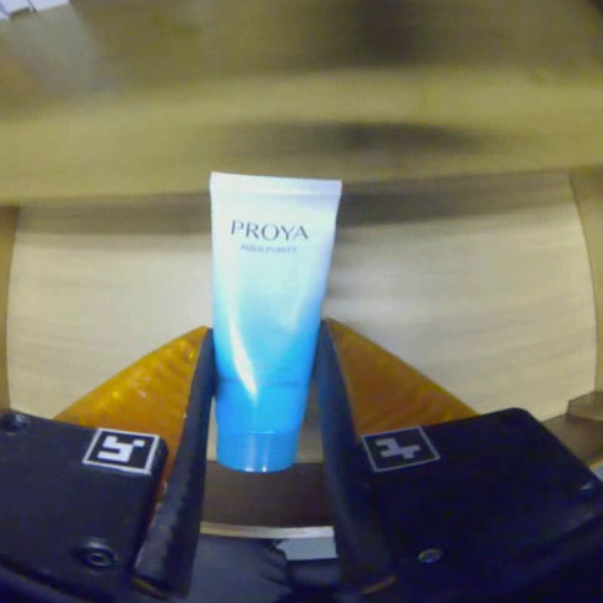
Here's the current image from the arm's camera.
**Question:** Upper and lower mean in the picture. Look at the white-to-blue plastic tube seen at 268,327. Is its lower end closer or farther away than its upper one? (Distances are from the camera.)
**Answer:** farther away

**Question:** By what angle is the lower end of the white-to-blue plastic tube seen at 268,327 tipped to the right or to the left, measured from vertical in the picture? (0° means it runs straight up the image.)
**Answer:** 5° to the left

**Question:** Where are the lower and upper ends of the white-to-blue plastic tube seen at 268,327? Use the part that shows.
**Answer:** 254,472 and 280,176

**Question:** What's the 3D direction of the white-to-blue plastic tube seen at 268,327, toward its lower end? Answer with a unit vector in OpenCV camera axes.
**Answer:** (-0.08, 0.96, 0.26)

